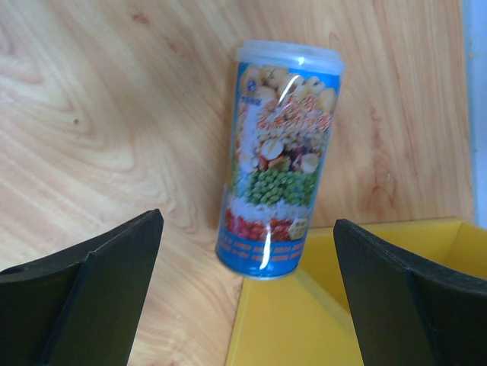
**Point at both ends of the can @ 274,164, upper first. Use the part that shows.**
296,44 and 253,278

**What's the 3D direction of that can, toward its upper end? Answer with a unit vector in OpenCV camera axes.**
x=0.14, y=-0.94, z=-0.32

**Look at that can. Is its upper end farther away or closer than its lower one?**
Closer

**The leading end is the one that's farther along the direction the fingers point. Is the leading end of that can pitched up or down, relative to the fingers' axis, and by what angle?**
Up by 59°

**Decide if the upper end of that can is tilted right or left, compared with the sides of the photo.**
Right

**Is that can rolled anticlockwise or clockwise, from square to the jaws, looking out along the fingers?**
Clockwise

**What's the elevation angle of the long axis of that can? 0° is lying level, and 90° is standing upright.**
0°

